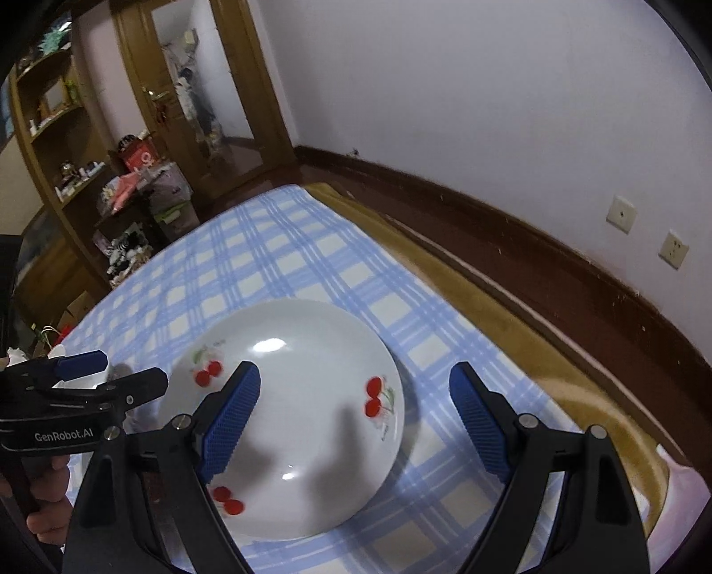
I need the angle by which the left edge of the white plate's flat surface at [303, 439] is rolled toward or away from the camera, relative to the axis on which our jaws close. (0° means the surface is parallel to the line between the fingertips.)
11 deg away from the camera
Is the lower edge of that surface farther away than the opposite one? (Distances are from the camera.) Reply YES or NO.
NO
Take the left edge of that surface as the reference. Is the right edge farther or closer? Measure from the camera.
Closer
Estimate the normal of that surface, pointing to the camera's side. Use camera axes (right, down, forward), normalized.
[-0.18, -0.69, -0.70]
